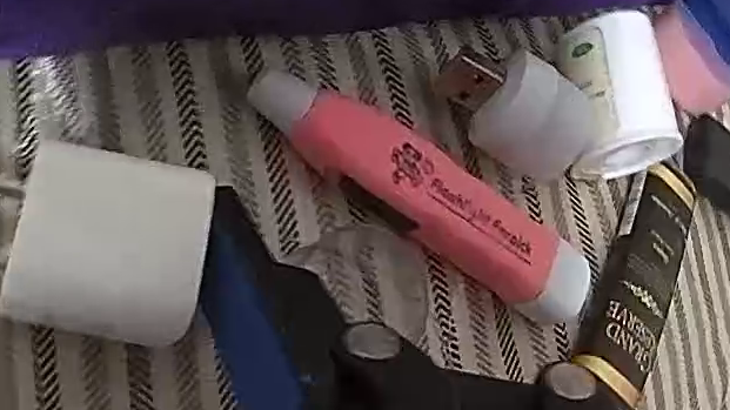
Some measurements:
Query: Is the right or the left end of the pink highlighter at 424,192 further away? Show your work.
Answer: Ends: left 256,78; right 585,307
Axis, right to left (right, down, forward): (-0.80, -0.53, -0.28)
Result: right
